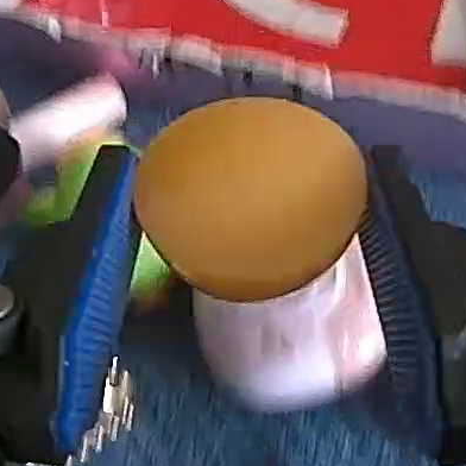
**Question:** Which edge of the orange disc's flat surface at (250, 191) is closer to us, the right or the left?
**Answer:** the right edge

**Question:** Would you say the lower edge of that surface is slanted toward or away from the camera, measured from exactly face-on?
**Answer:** toward the camera

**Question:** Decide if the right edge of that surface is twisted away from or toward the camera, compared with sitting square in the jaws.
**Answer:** toward the camera

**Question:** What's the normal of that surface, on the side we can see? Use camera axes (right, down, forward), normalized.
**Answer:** x=-0.16, y=-0.43, z=-0.89

